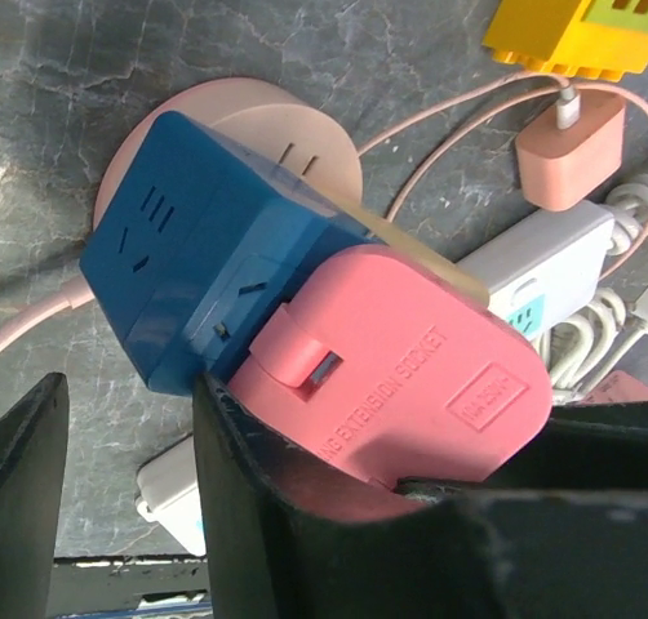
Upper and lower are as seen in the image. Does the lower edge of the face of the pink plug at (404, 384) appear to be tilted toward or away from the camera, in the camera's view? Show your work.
Normal (right, down, forward): [0.23, 0.31, -0.92]
Result: away
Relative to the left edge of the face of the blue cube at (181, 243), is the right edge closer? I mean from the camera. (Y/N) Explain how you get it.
Normal (right, down, forward): [-0.49, -0.23, -0.84]
Result: Y
